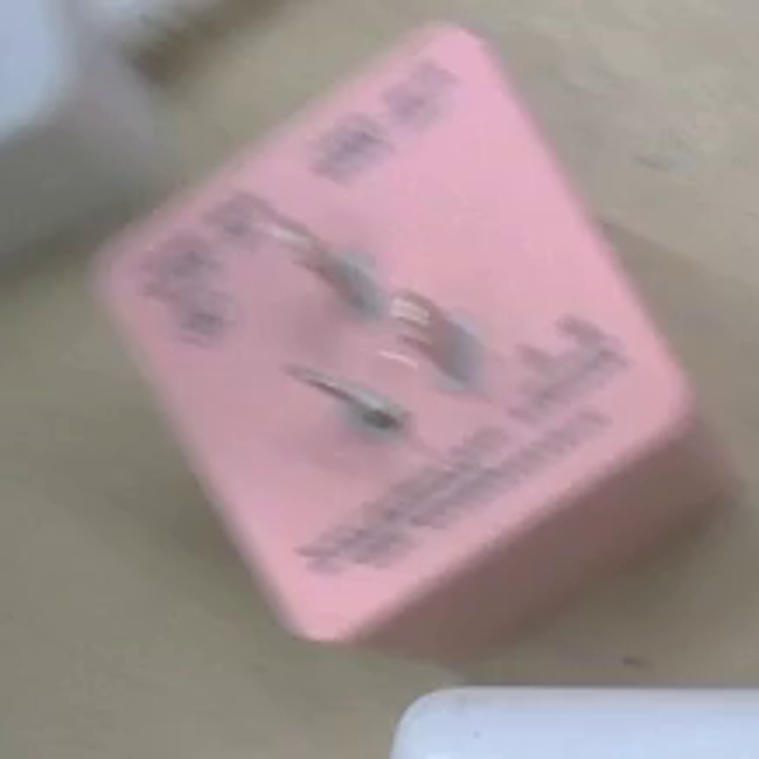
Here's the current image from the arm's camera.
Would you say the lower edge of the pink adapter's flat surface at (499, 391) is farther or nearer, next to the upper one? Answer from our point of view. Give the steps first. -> Normal (right, down, forward): (-0.34, -0.25, -0.91)
Result: Nearer
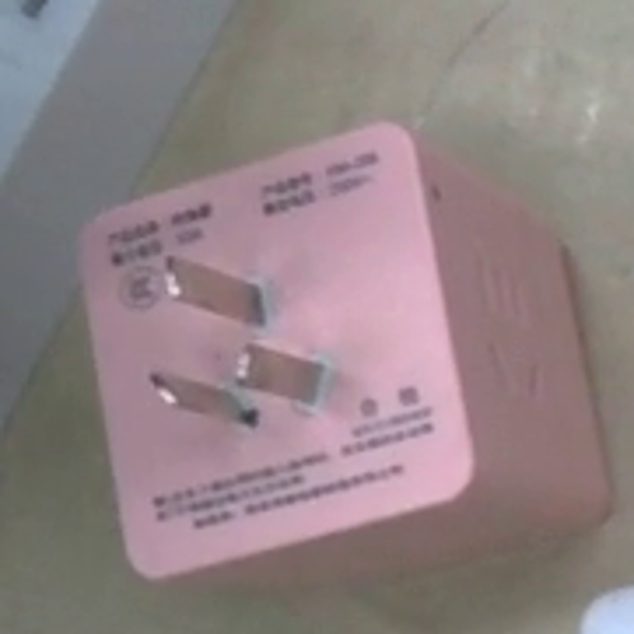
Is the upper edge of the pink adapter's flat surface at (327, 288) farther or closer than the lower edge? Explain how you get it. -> Normal (right, down, forward): (-0.51, -0.24, -0.82)
Result: Farther
